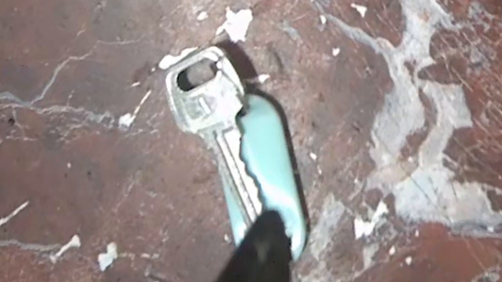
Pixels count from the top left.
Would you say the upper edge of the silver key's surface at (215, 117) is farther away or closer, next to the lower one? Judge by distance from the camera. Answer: closer
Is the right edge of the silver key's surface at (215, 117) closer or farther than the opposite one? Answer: closer
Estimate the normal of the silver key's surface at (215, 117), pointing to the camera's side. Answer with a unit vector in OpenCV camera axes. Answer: x=-0.43, y=0.34, z=-0.83
